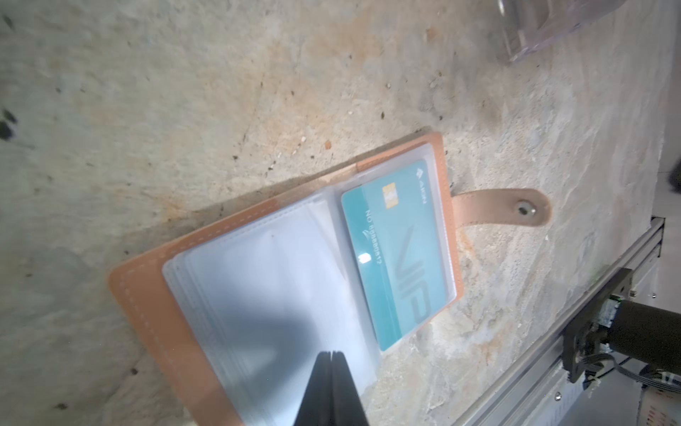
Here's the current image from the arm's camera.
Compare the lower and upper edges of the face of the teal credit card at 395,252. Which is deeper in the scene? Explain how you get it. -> Normal (right, down, forward): [0.49, 0.10, -0.87]
Result: Lower
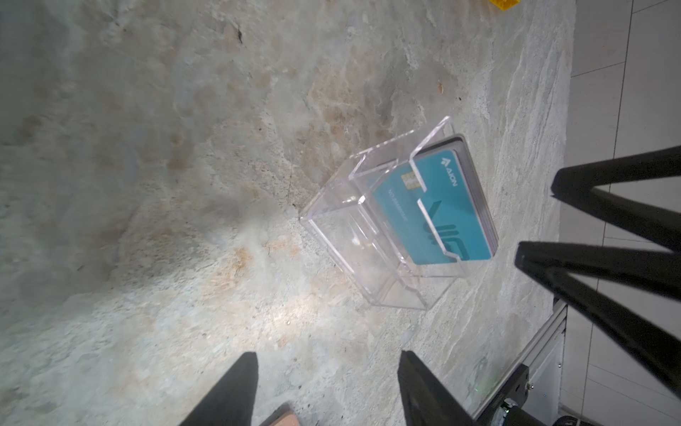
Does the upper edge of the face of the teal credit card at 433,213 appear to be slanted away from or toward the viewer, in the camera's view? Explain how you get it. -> Normal (right, down, forward): [-0.32, 0.64, -0.69]
Result: Toward
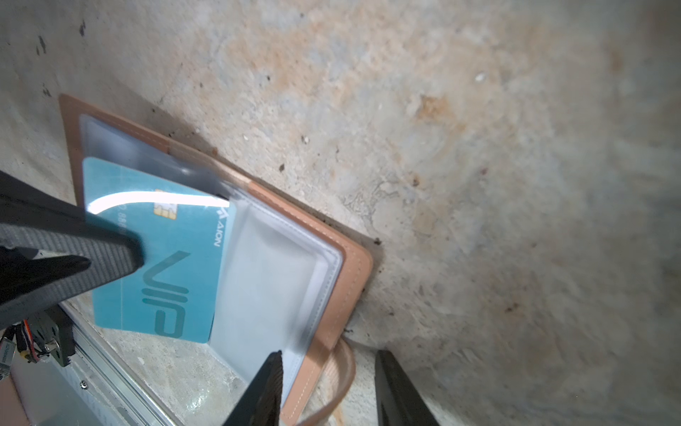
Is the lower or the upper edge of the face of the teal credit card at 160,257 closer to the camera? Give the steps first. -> Normal (right, down, forward): [0.09, 0.36, -0.93]
Result: Upper
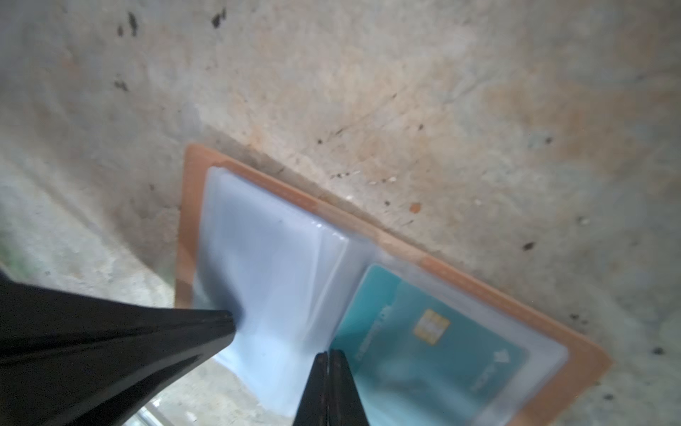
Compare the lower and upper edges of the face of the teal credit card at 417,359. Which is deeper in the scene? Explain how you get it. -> Normal (right, down, forward): [-0.25, 0.11, -0.96]
Result: Lower
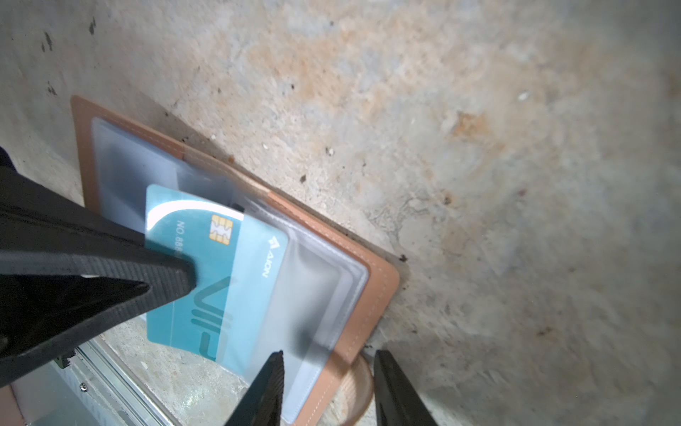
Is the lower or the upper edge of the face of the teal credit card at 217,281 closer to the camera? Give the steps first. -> Normal (right, down, forward): [-0.09, 0.32, -0.94]
Result: Upper
